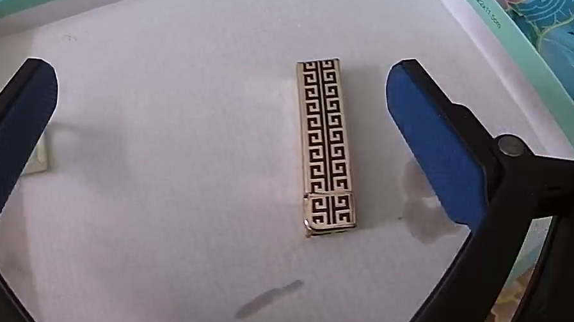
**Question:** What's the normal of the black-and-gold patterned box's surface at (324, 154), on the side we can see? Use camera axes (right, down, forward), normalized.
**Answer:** (-0.02, -0.27, -0.96)

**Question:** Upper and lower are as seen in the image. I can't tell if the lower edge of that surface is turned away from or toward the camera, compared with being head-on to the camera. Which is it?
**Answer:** Toward

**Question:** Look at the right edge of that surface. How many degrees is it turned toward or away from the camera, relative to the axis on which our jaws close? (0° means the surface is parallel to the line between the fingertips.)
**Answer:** 10° toward

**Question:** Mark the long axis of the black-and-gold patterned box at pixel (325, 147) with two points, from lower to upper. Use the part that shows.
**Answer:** (331, 233) and (315, 59)

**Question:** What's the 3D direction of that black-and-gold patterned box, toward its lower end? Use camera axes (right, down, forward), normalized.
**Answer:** (0.06, 0.96, -0.28)

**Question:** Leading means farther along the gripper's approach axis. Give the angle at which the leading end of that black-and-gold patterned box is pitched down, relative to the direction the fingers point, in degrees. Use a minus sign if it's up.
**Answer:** -28

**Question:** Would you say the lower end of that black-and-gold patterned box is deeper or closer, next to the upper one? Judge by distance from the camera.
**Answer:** Closer

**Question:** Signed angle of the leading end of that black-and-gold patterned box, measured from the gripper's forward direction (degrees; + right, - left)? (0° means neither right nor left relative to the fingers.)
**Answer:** 2

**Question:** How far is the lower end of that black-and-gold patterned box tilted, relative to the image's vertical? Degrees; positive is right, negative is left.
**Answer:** 5

